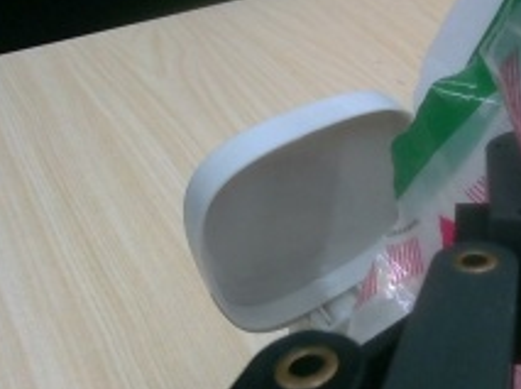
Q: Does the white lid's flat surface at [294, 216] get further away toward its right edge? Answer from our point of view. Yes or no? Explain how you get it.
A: Normal (right, down, forward): (0.46, 0.61, -0.65)
Result: Yes
